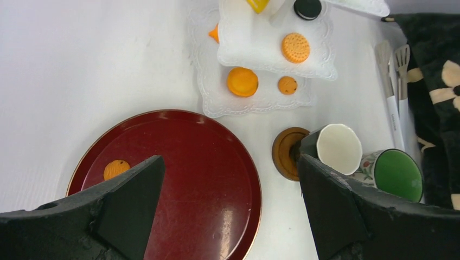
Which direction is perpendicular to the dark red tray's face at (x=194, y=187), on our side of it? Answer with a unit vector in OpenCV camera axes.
x=0.26, y=-0.23, z=-0.94

